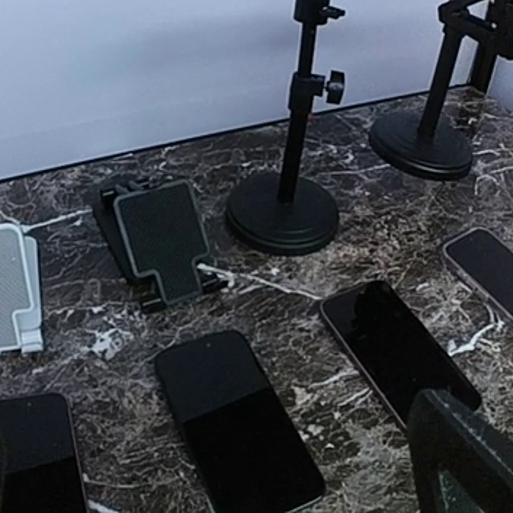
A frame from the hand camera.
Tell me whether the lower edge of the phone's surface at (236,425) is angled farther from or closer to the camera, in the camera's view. Closer
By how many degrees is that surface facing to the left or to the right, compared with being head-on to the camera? Right by 4 degrees
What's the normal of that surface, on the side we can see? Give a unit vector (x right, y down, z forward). (0.08, -0.68, -0.72)
